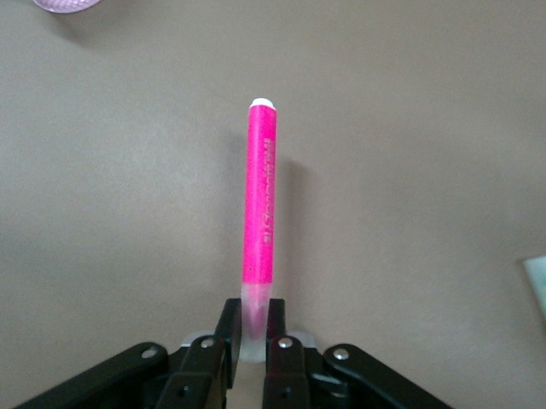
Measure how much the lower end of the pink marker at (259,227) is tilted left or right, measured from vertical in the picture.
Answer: 2° left
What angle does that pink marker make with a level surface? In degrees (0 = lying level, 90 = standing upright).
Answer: 7°
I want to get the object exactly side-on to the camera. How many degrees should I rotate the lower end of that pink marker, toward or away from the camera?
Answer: turn it 5° away from the camera
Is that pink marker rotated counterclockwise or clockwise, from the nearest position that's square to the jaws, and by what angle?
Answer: 3° clockwise
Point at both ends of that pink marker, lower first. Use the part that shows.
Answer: (253,361) and (264,98)
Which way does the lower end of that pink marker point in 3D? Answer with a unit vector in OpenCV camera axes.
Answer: x=-0.04, y=0.99, z=-0.15
